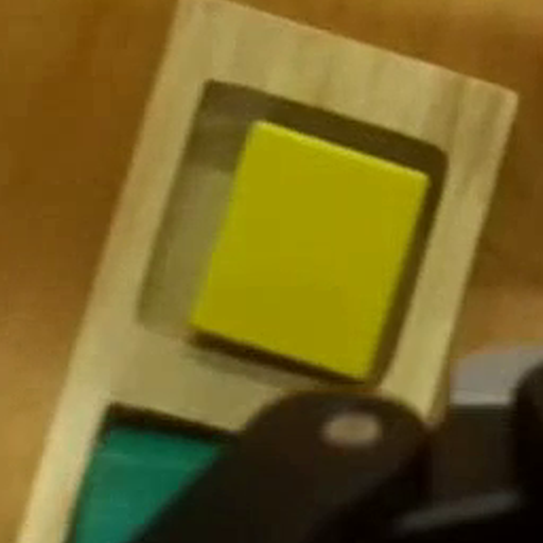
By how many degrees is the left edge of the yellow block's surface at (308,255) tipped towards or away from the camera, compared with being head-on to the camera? 3° away
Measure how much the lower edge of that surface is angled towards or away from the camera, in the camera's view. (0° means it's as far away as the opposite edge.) 4° away
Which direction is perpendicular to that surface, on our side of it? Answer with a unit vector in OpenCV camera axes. x=-0.08, y=0.08, z=-0.99
